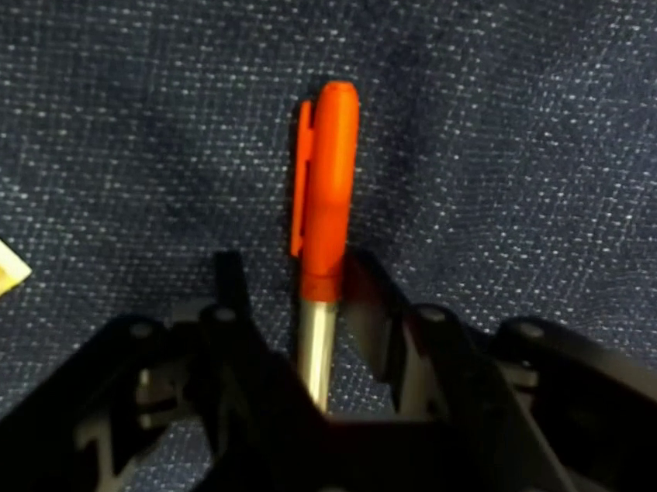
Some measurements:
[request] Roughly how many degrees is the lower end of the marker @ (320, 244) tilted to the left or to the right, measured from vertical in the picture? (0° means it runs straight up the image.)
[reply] left by 3 degrees
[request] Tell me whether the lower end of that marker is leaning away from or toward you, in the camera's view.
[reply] away
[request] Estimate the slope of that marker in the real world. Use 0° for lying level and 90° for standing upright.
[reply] 2 degrees
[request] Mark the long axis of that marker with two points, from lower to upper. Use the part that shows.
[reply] (311, 409) and (330, 81)
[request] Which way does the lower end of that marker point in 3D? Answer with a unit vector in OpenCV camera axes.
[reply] (-0.06, 0.95, 0.30)
